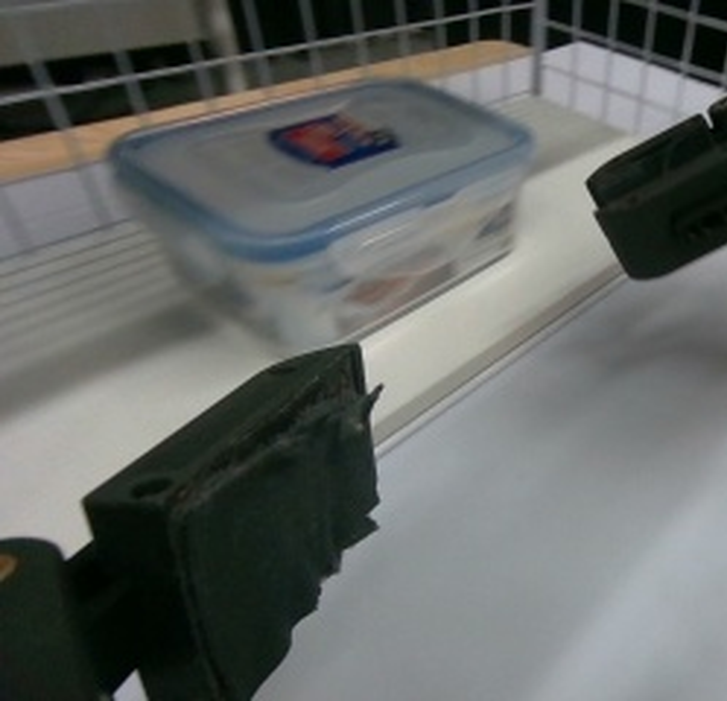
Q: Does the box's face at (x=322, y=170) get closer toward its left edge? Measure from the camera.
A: No
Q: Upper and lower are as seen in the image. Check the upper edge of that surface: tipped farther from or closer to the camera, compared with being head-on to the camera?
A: Farther
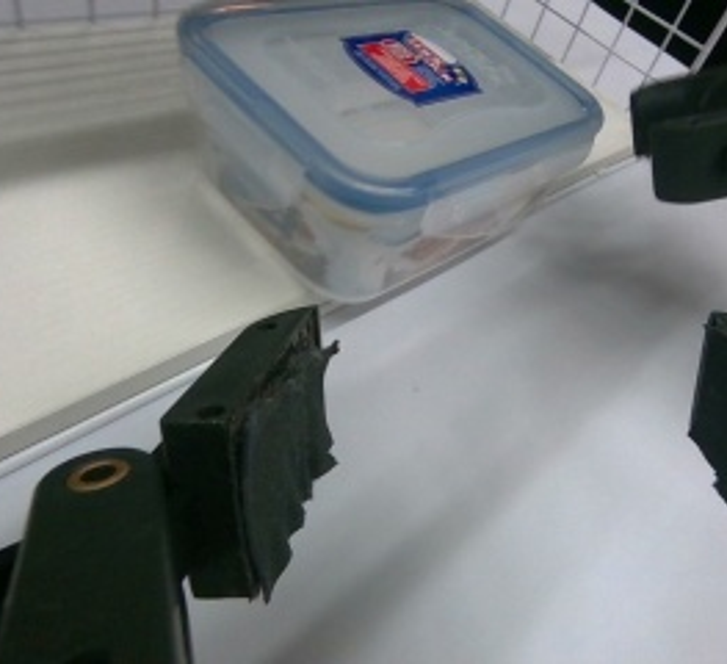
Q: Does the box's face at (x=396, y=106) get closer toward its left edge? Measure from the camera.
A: Yes
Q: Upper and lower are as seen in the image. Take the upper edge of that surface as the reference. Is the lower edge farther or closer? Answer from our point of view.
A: Closer
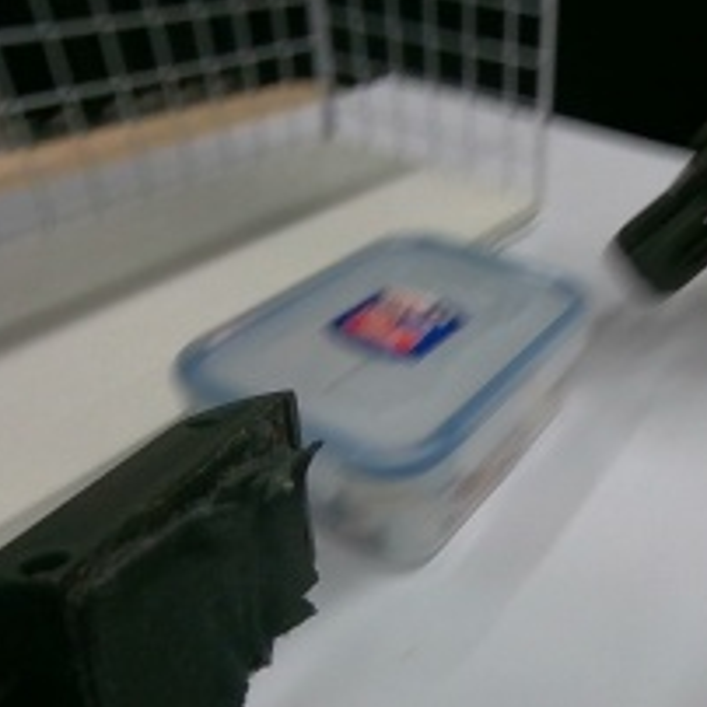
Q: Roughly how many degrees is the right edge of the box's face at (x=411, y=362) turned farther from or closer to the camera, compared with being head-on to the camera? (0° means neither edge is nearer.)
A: 3° closer
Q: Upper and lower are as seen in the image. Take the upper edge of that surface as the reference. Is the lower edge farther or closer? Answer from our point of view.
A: Closer
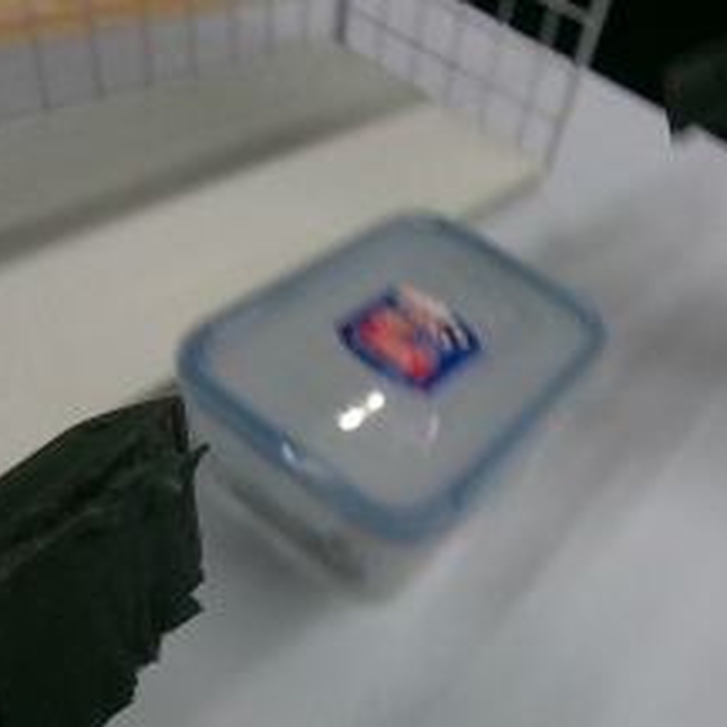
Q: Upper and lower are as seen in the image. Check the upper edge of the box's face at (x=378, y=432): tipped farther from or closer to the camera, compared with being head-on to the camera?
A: Farther
